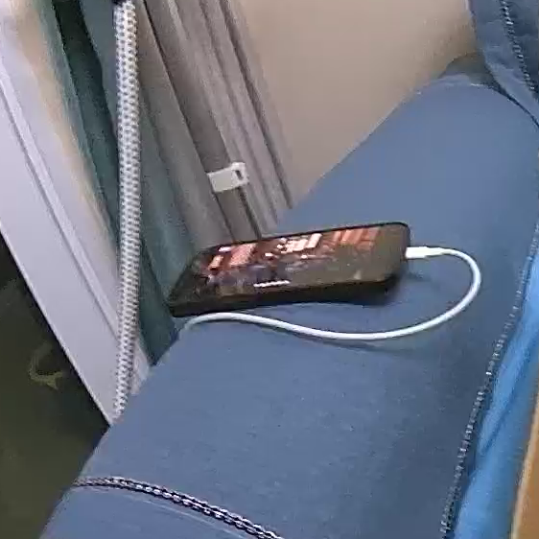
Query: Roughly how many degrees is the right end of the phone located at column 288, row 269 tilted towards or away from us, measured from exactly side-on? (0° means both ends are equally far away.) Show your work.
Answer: Ends: right column 411, row 255; left column 165, row 287
Axis, left to right (right, down, forward): (0.92, -0.10, -0.38)
Result: Towards by 21 degrees
